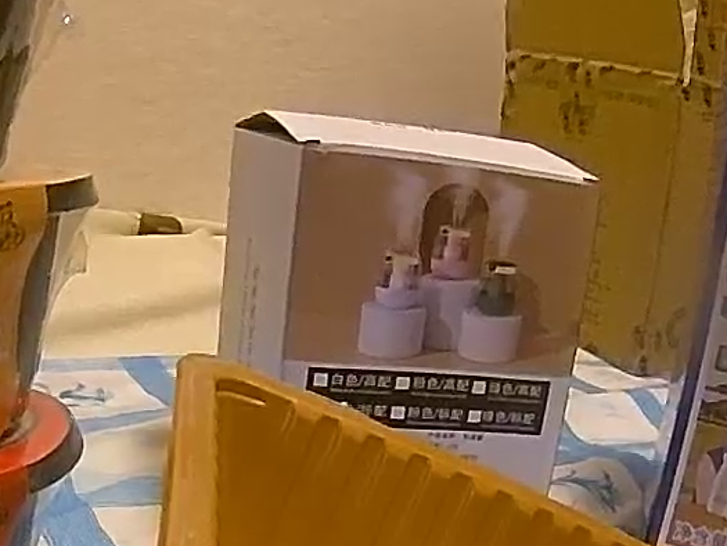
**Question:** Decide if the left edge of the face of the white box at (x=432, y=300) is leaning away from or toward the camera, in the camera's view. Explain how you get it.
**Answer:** Normal (right, down, forward): [0.28, 0.18, -0.94]
Result: Toward

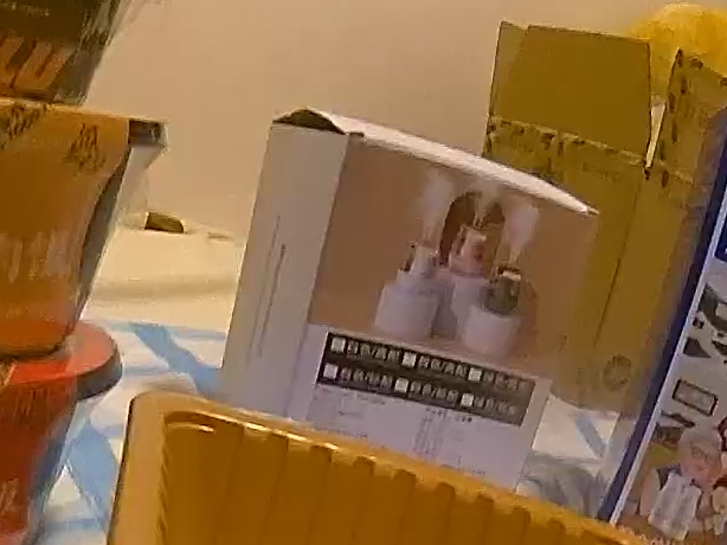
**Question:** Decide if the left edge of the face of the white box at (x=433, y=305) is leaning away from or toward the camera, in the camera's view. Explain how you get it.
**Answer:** Normal (right, down, forward): [0.31, 0.17, -0.93]
Result: Toward

